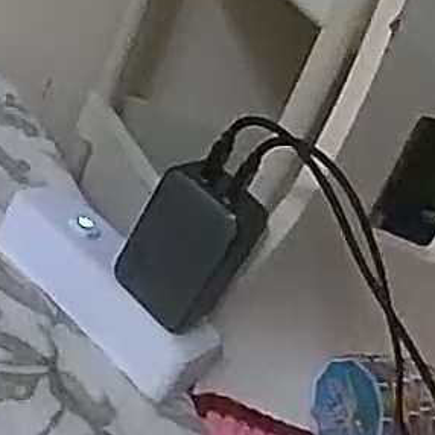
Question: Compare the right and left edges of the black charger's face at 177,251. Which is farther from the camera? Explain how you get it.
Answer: Normal (right, down, forward): (-0.42, 0.16, -0.89)
Result: Left

